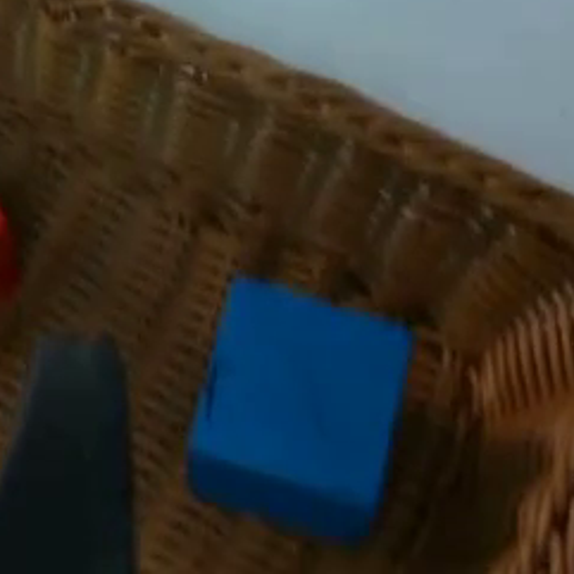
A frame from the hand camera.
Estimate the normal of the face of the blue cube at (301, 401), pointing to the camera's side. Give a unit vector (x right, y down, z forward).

(0.08, -0.33, -0.94)

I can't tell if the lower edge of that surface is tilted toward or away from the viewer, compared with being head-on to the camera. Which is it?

Toward

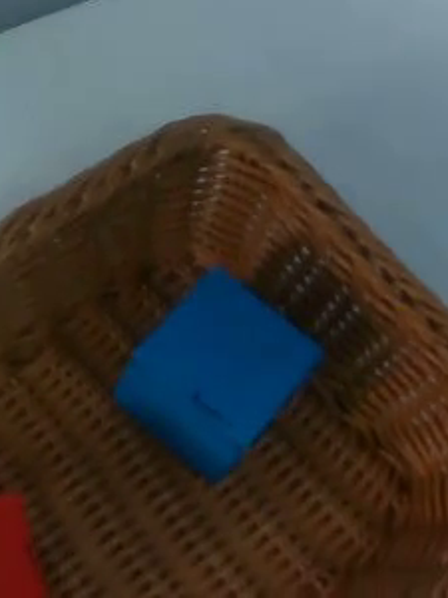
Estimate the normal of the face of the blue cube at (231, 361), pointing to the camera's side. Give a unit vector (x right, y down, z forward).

(0.24, -0.38, -0.89)

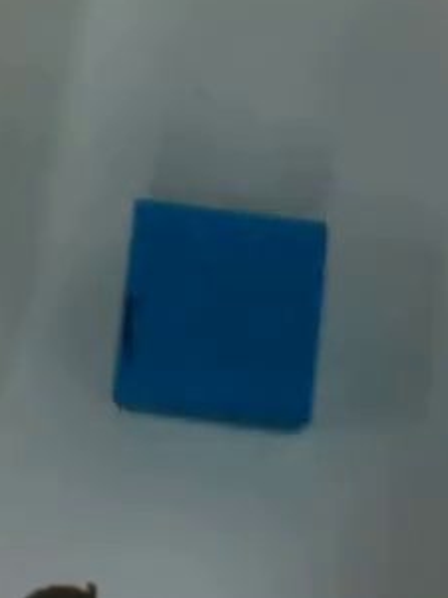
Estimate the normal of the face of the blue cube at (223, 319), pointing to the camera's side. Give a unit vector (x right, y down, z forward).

(0.03, -0.16, -0.99)

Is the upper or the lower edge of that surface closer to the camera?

The lower edge

